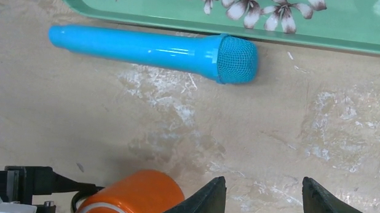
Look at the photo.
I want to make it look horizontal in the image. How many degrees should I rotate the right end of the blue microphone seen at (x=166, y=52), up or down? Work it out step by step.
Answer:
Ends: right (x=257, y=65); left (x=48, y=35)
Result: Turn it up by 8°.
